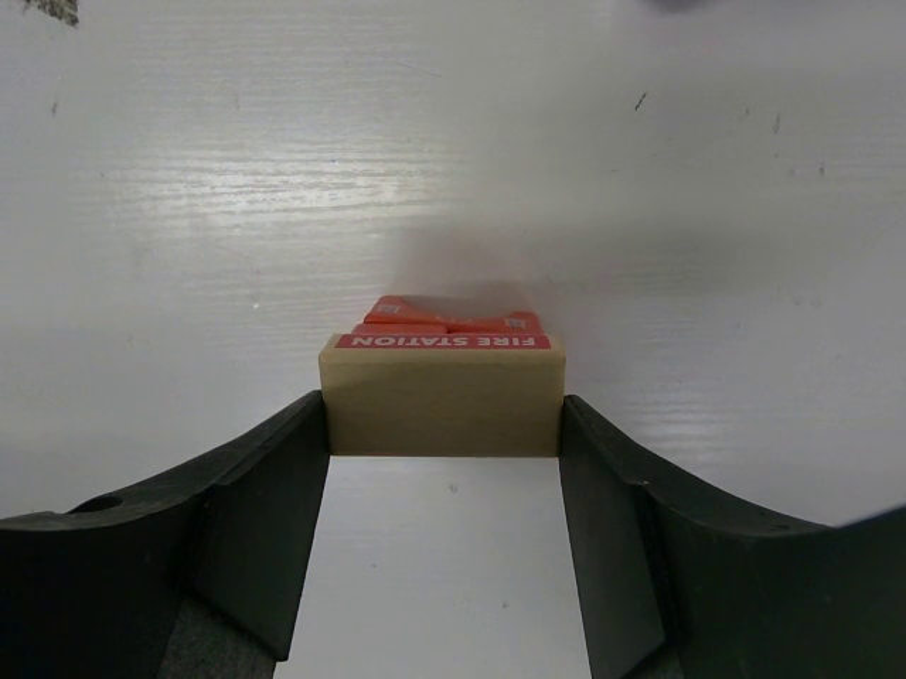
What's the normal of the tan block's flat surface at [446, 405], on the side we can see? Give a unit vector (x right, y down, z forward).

[-0.07, 0.33, -0.94]

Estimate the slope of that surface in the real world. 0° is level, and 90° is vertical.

3°

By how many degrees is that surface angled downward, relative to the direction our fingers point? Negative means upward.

-31

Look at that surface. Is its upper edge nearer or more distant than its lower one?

nearer

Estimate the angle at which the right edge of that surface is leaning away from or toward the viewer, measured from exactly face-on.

5° toward

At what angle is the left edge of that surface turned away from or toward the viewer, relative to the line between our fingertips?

2° away

